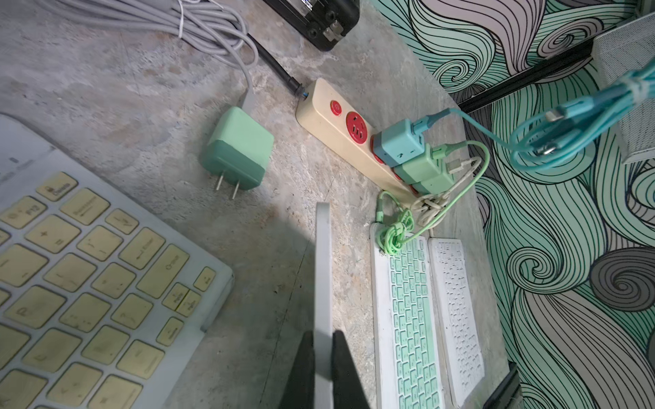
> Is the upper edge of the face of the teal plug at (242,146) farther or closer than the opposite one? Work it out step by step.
Normal (right, down, forward): [0.74, -0.14, -0.66]
Result: Farther
